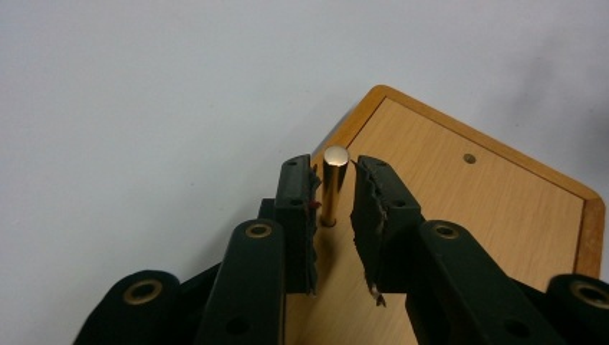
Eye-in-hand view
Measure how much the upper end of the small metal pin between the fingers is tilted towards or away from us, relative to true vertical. 10° away
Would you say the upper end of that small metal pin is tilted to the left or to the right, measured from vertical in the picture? right
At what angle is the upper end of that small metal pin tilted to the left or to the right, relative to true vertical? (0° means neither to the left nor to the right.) 6° left
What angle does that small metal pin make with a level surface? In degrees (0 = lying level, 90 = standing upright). 79°
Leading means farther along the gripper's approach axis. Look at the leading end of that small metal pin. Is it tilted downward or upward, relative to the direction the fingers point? down
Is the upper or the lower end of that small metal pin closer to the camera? upper
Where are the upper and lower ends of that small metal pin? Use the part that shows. x=338, y=145 and x=325, y=226
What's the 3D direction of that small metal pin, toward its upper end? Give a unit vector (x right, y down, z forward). (0.04, -0.68, -0.74)
